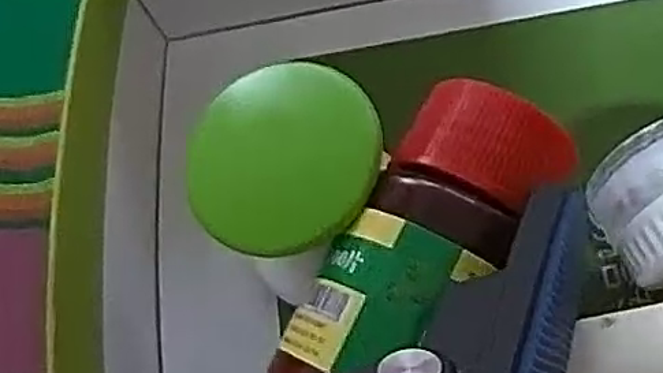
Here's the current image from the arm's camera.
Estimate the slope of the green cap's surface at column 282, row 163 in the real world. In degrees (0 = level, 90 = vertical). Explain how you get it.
Normal (right, down, forward): x=-0.27, y=-0.36, z=-0.89
Up: x=-0.29, y=-0.41, z=-0.87
Result: 3°

